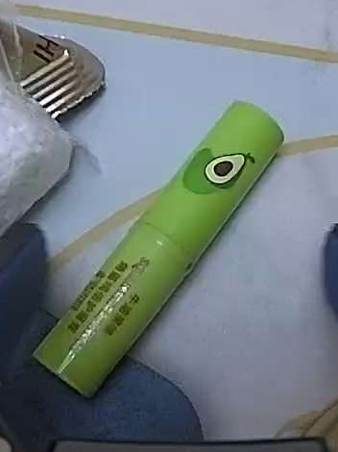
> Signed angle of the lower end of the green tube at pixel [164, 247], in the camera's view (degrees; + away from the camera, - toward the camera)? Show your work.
Ends: lower [58, 377]; upper [267, 115]
Axis, upper to lower (right, down, forward): x=-0.60, y=0.76, z=-0.23
Result: -13
